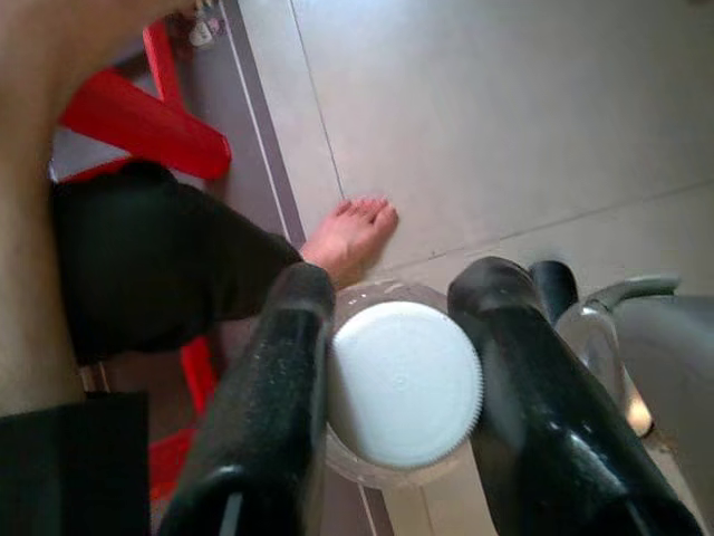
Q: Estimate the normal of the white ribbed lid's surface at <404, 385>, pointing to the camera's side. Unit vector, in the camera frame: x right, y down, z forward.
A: (-0.12, -0.15, -0.98)
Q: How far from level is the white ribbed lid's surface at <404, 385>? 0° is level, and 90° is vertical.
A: 14 deg.
